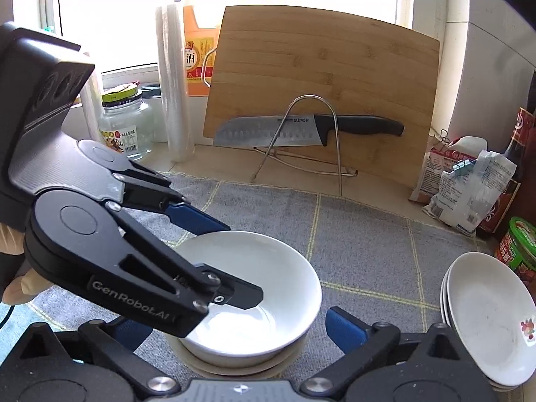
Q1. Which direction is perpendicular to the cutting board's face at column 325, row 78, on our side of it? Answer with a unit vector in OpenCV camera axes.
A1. [-0.28, 0.19, -0.94]

